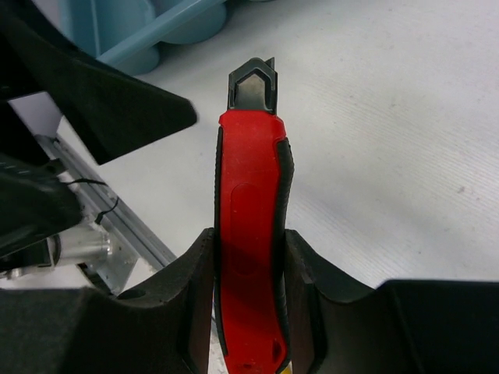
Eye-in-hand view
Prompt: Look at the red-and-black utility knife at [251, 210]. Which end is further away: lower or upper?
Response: The lower end

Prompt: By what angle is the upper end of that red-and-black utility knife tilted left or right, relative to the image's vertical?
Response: 1° right

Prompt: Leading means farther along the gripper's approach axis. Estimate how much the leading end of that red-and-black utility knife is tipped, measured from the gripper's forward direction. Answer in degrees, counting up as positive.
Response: 50

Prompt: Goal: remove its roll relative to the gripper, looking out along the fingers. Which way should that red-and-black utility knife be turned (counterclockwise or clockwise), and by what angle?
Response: Turn it 2° counterclockwise

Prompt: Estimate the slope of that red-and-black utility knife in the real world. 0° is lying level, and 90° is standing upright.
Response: 8°

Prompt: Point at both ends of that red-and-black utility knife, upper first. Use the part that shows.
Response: [253, 58] and [249, 373]

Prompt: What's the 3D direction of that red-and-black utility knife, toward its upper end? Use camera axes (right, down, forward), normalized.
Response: [0.01, -0.99, -0.14]

